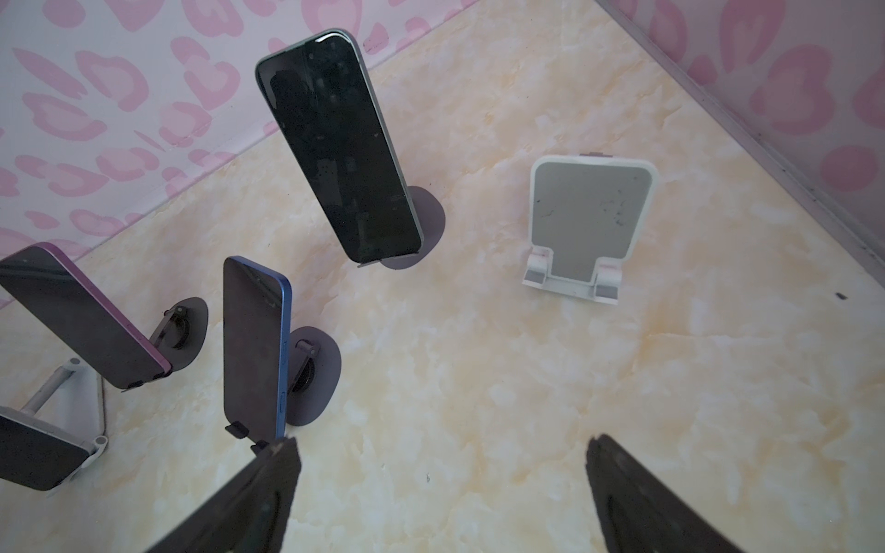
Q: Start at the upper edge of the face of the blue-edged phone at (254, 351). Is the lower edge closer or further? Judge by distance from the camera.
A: further
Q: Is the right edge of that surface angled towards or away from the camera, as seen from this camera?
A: towards
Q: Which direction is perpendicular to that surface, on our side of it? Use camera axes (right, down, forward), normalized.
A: [-0.43, 0.16, -0.89]
